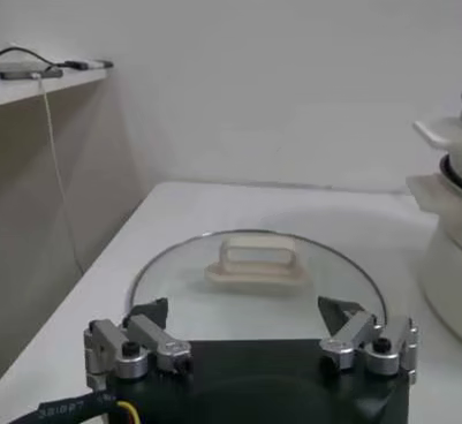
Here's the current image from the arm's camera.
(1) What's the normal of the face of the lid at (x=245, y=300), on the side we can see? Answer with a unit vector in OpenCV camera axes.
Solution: [0.01, -0.90, -0.44]
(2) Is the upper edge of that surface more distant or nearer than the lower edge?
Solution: More distant
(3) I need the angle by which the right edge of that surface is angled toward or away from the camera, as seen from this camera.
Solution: 3° away
